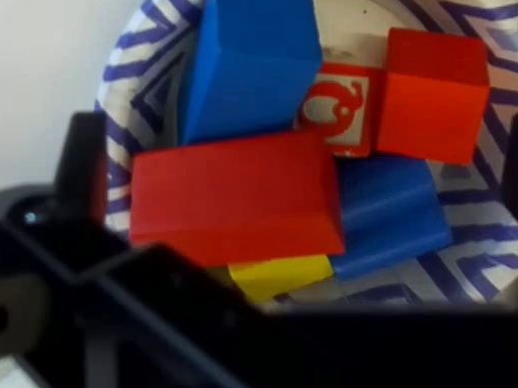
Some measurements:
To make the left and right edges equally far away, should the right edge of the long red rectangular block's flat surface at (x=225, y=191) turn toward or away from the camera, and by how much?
Turn it 7° away from the camera.

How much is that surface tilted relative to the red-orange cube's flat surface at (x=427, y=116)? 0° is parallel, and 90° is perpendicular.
49°.

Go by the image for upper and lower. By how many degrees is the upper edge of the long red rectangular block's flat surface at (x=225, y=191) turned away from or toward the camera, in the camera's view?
18° away.

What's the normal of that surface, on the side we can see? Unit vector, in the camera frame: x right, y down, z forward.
x=-0.07, y=-0.31, z=-0.95

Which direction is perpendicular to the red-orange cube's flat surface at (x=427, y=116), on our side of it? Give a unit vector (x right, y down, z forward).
x=-0.13, y=0.51, z=-0.85

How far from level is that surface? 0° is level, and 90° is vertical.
17°.

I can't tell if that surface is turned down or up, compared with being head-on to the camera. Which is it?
Down.

